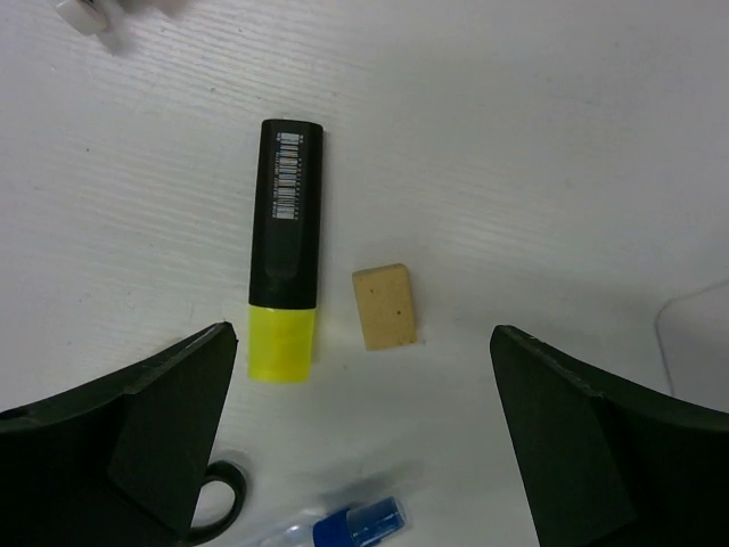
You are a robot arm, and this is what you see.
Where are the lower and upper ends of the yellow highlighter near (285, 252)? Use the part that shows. (277, 382) and (294, 120)
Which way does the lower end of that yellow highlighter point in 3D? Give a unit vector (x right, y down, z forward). x=-0.09, y=0.99, z=0.14
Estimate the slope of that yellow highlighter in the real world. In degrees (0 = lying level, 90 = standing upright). 3°
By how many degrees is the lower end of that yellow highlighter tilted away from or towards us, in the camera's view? away by 7°
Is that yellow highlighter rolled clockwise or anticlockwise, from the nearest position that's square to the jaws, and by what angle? clockwise by 7°
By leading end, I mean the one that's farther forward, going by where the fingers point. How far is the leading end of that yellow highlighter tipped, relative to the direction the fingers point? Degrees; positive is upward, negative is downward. 49
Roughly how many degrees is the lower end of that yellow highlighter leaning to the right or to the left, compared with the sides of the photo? left by 4°
